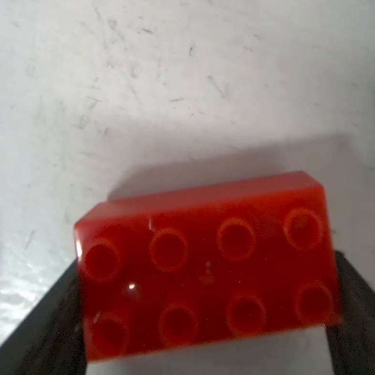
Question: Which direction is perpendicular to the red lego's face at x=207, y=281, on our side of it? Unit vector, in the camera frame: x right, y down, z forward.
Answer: (-0.06, 0.21, -0.98)

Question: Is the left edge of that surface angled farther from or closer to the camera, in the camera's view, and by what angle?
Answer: 0 deg

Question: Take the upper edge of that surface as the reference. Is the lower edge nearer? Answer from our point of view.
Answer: no

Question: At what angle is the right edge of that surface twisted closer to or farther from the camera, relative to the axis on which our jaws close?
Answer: 0 deg

